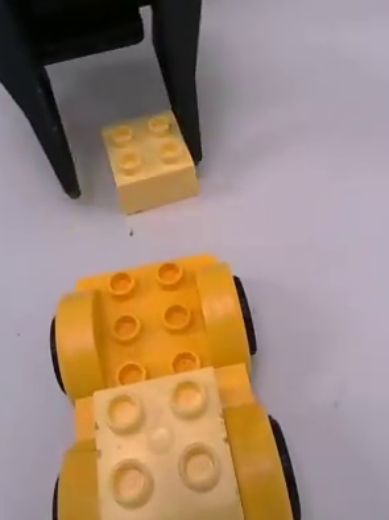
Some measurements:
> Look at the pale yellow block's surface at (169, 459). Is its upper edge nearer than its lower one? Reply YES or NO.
NO
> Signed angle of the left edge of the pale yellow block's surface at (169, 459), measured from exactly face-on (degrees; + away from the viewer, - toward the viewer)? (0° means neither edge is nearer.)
6
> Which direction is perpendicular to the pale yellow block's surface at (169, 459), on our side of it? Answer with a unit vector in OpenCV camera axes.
x=-0.07, y=-0.51, z=-0.86
